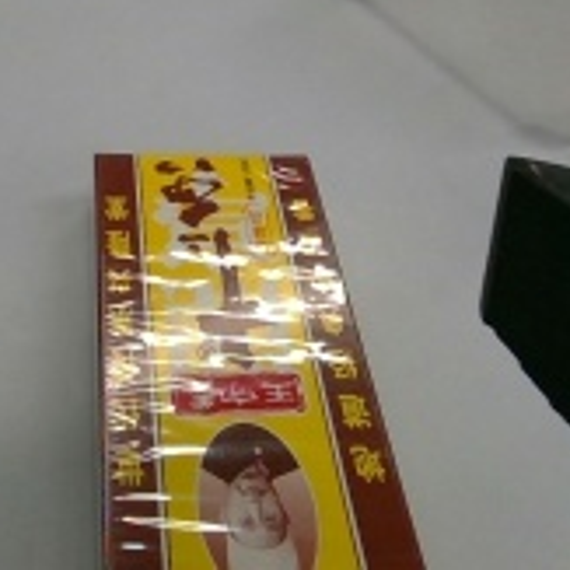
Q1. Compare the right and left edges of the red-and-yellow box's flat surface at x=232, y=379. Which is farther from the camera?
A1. Right

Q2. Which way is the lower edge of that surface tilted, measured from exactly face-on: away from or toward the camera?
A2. Toward

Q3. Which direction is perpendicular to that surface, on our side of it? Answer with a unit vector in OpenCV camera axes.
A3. x=0.19, y=-0.60, z=-0.78

